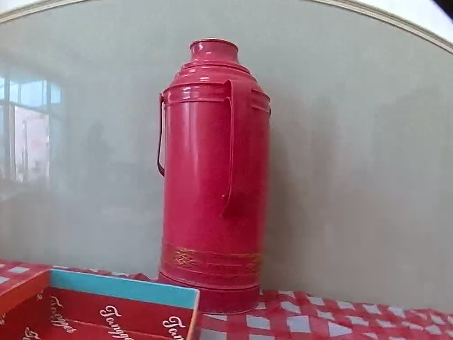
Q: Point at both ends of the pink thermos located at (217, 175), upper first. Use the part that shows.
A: (209, 38) and (209, 313)
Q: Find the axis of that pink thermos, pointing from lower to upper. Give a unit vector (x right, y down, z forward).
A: (0.04, -1.00, -0.01)
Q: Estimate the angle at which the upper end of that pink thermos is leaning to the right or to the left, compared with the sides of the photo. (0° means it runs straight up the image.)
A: 0 degrees
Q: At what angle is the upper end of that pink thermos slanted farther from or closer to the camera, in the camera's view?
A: closer to the camera by 2 degrees
